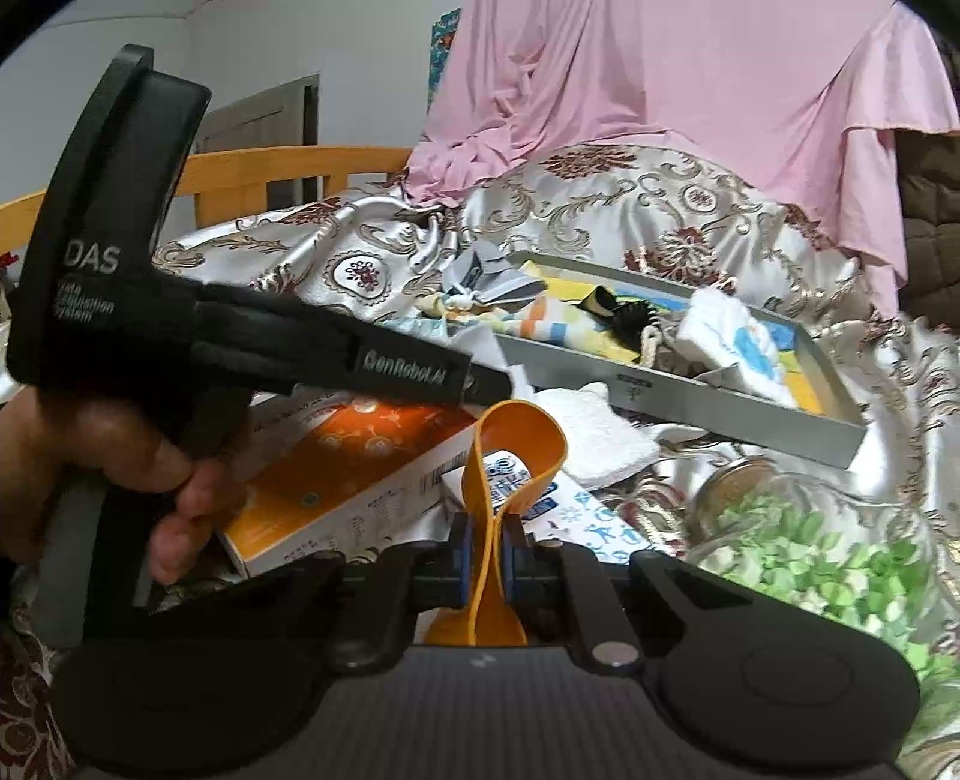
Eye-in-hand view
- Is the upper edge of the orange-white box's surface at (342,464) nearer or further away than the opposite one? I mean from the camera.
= Further away.
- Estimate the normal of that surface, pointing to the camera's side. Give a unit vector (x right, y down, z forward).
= (0.20, -0.82, -0.54)
